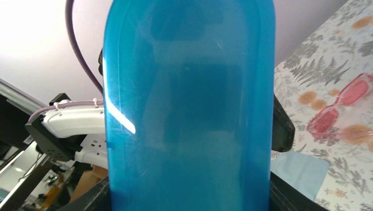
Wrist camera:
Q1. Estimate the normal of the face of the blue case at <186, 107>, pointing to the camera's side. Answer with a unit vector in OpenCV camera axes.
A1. (-0.07, 0.05, -1.00)

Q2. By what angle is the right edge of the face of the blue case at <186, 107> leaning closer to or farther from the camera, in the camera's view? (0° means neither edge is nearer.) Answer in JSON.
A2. {"direction": "closer", "degrees": 4}

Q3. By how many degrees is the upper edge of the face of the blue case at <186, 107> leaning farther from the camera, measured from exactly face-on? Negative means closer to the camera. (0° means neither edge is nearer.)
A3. -4

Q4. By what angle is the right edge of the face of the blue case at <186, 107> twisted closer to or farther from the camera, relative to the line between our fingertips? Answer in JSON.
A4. {"direction": "closer", "degrees": 2}

